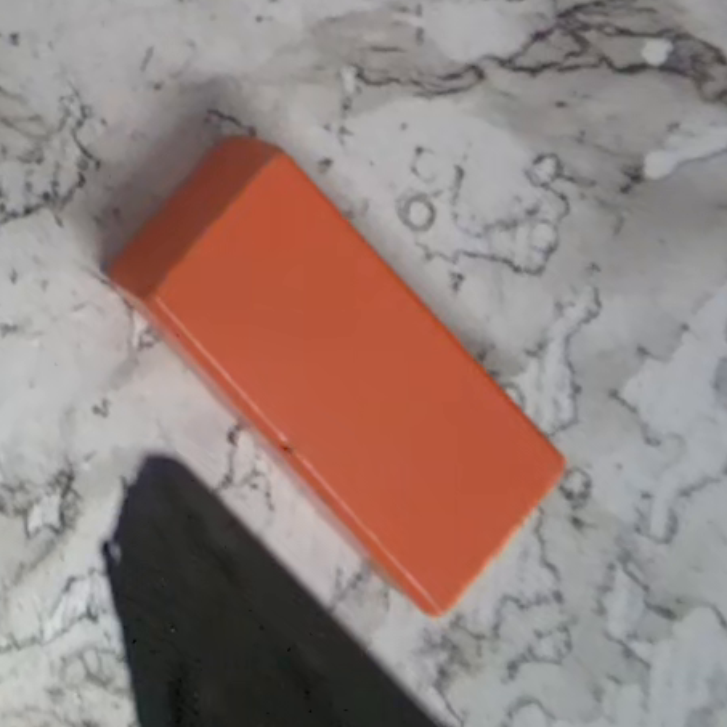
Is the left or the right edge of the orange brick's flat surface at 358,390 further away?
Right.

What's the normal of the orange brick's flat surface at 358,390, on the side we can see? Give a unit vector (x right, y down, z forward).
(0.53, 0.26, -0.81)

